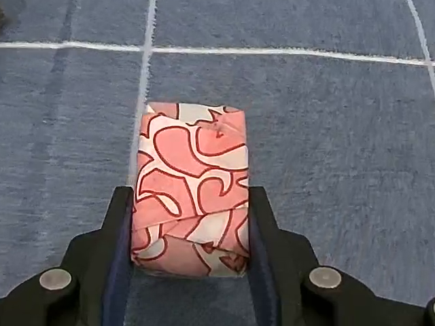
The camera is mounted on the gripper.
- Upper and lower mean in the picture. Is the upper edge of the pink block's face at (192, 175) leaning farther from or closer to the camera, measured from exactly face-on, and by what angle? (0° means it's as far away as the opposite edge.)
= 20° farther
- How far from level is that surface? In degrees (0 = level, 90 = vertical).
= 4°
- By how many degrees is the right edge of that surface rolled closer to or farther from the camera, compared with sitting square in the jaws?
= 2° farther
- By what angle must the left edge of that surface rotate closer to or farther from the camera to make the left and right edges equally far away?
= turn it 2° farther from the camera
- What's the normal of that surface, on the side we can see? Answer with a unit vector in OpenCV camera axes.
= (0.09, -0.38, -0.92)
